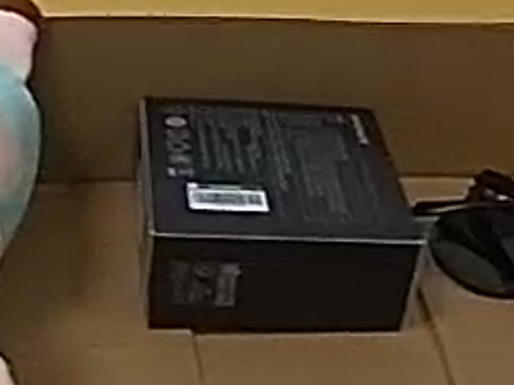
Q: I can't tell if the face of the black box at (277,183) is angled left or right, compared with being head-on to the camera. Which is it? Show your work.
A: Normal (right, down, forward): [0.12, -0.83, -0.55]
Result: Right
